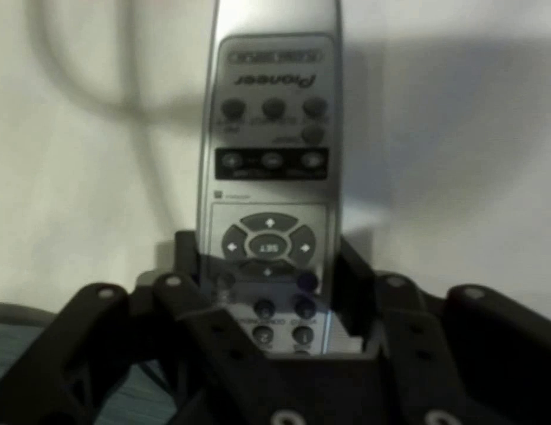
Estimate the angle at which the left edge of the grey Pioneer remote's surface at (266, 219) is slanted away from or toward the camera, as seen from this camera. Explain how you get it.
Normal (right, down, forward): [0.14, 0.20, -0.97]
Result: toward by 7°

